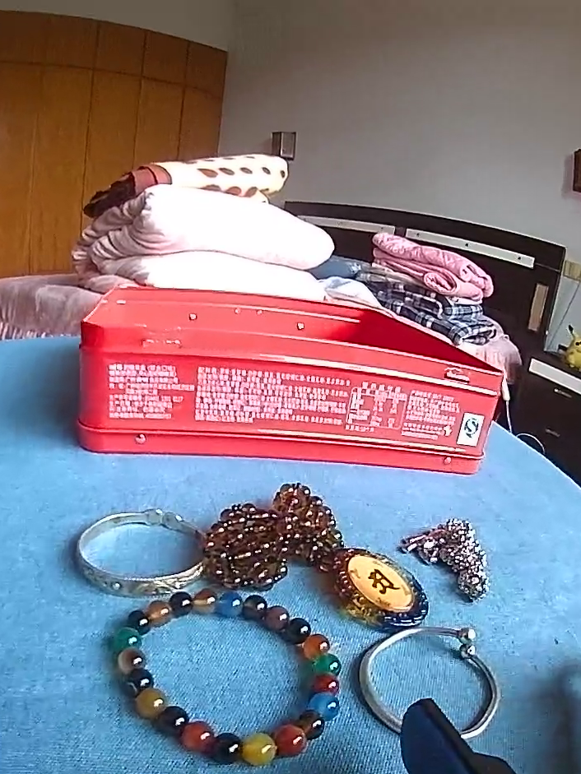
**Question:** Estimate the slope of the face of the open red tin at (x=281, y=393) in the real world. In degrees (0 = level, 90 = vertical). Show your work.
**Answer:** Normal (right, down, forward): [0.24, 0.26, -0.93]
Up: [0.15, -0.95, -0.26]
Result: 88°

